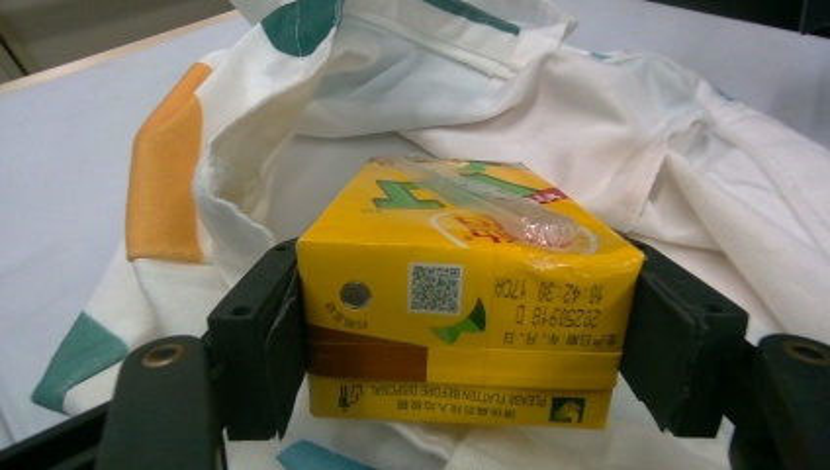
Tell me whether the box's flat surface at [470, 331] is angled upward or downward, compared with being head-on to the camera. Downward
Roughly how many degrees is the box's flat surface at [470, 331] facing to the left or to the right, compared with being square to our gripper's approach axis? To the left by 4°
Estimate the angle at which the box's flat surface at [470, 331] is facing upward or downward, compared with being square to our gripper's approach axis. Upward by 2°
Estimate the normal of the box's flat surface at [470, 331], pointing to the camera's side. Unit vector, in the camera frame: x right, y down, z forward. x=-0.07, y=0.27, z=-0.96
